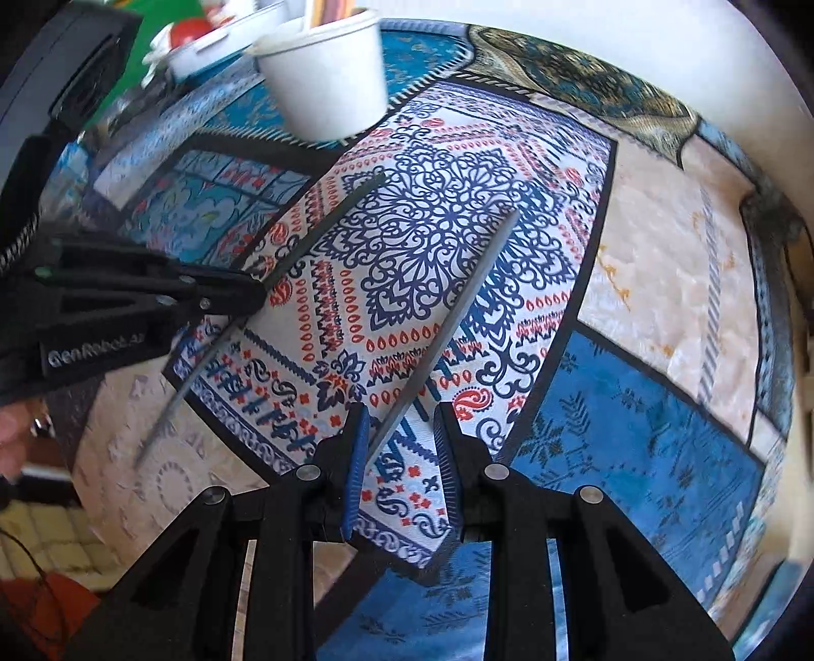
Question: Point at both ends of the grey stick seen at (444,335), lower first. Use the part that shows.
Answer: (366,459) and (516,209)

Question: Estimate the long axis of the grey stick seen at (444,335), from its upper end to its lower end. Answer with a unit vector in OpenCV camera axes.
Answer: [-0.52, 0.81, -0.27]

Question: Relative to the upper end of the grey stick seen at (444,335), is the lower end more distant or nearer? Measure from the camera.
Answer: nearer

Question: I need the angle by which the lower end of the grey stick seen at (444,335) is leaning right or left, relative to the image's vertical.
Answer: 31 degrees left

